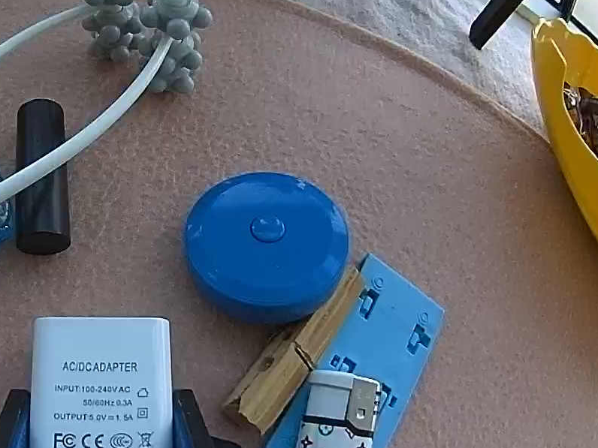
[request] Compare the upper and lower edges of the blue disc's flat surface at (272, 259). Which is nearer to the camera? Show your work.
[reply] Normal (right, down, forward): [0.10, -0.55, -0.83]
Result: The lower edge
